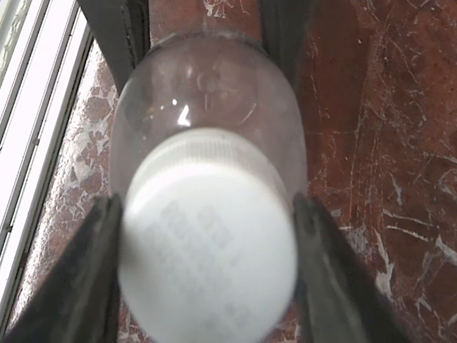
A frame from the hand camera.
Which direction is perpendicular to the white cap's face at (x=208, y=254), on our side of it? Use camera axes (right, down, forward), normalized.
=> (0.04, 0.45, -0.89)
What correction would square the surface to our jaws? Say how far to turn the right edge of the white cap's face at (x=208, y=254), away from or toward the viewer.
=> 0 deg.
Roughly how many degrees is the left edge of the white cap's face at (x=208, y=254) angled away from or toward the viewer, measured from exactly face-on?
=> 0 deg.
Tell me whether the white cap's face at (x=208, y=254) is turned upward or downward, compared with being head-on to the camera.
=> Down.
